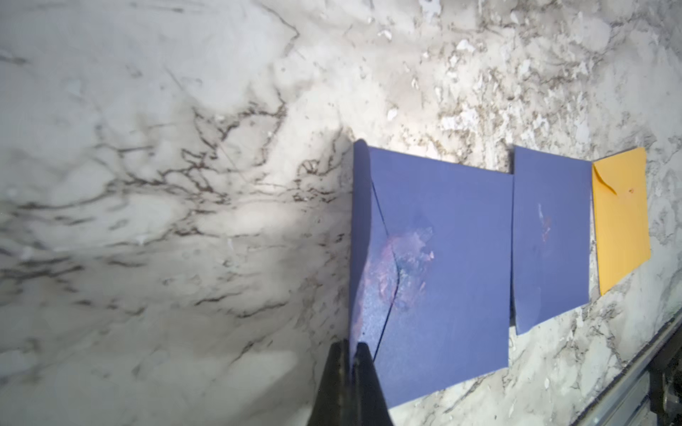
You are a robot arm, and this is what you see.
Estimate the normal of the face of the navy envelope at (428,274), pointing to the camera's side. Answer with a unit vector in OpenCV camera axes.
(0.43, -0.02, -0.90)
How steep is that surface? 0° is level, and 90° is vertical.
1°.
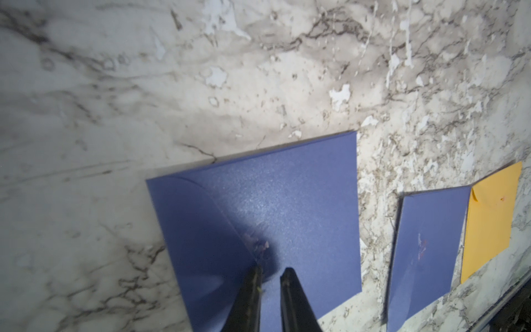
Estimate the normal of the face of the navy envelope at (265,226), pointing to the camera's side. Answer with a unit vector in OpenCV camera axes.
(0.40, 0.12, -0.91)
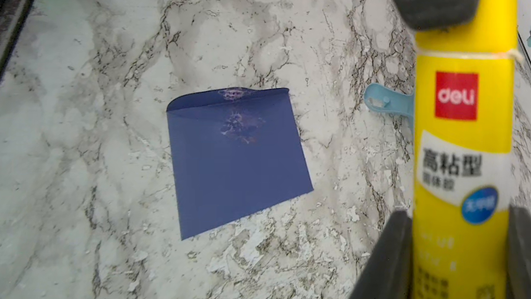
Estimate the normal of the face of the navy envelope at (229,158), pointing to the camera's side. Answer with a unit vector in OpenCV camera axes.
(0.18, -0.32, -0.93)
